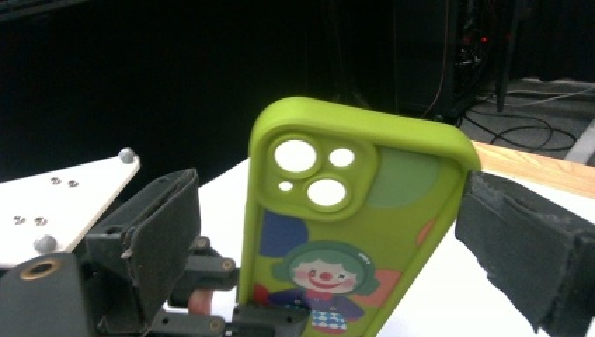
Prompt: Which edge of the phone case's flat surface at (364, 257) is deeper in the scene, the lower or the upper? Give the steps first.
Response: Normal (right, down, forward): (-0.11, 0.62, -0.78)
Result: Lower.

